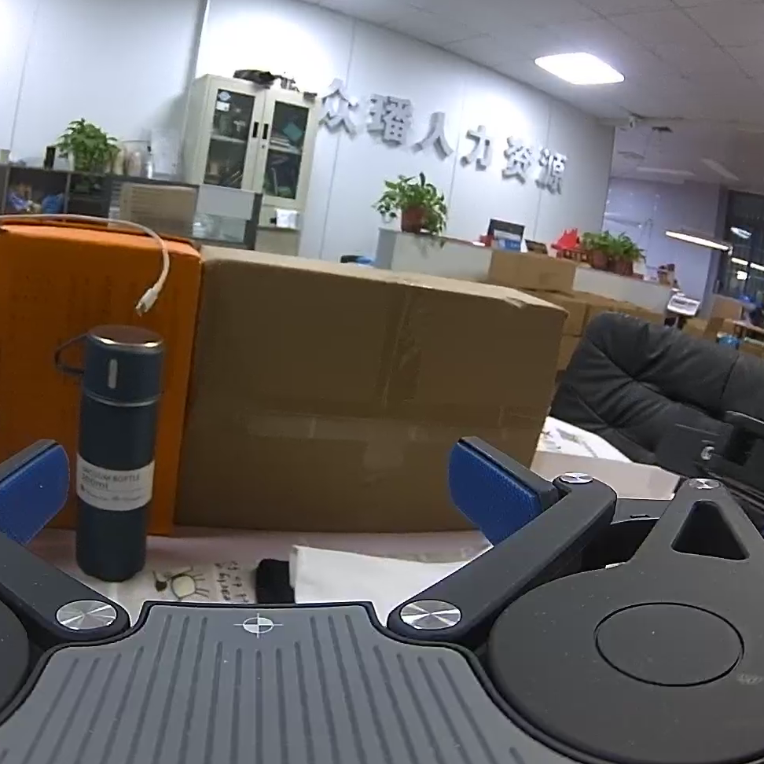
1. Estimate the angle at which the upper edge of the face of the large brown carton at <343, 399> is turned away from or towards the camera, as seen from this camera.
20 degrees towards the camera
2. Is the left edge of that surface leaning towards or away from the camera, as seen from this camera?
towards the camera
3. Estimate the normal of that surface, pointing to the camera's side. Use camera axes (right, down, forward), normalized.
(0.35, 0.30, -0.89)
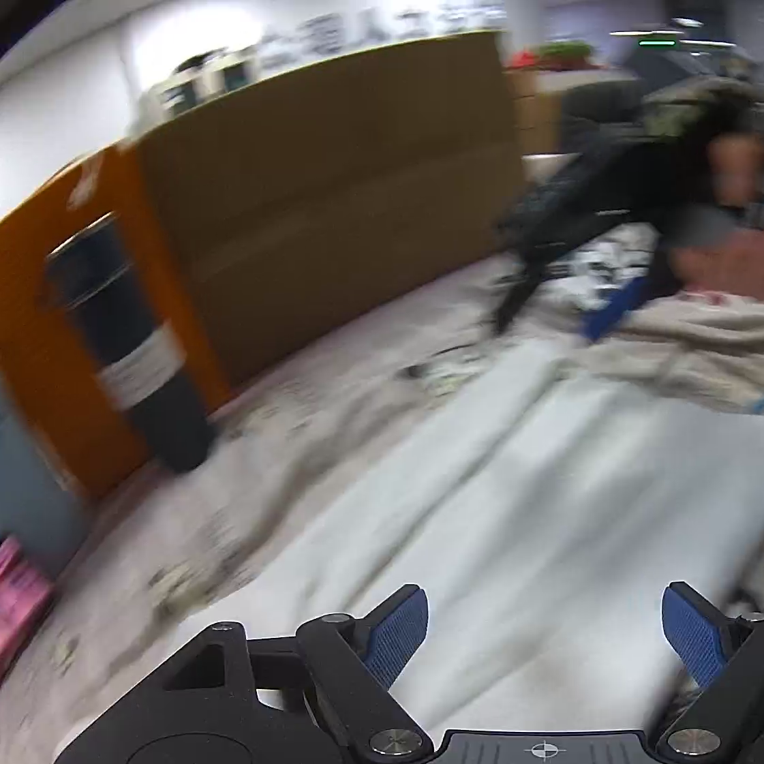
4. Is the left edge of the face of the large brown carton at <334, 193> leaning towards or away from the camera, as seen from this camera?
towards the camera
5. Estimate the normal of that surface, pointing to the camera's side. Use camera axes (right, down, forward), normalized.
(0.39, 0.31, -0.86)
